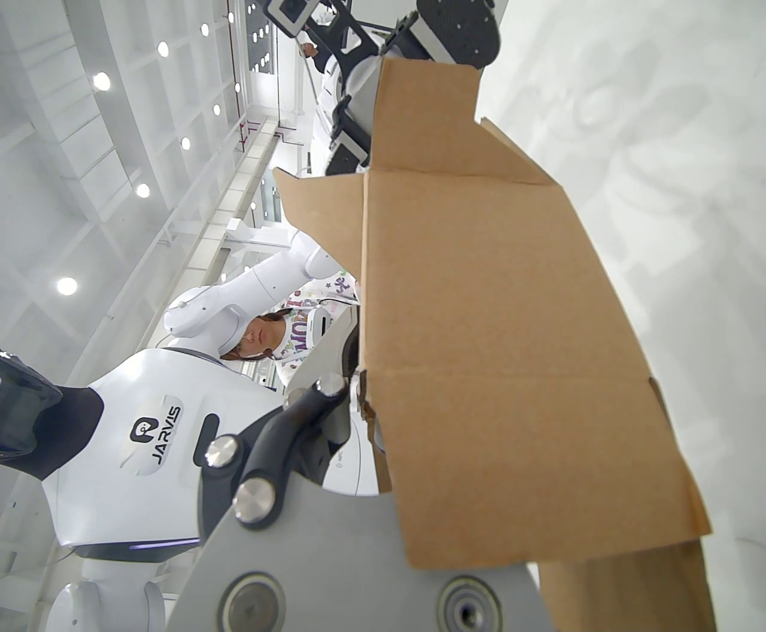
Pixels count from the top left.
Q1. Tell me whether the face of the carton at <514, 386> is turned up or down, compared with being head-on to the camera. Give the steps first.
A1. Normal (right, down, forward): [0.10, -0.50, -0.86]
Result: up

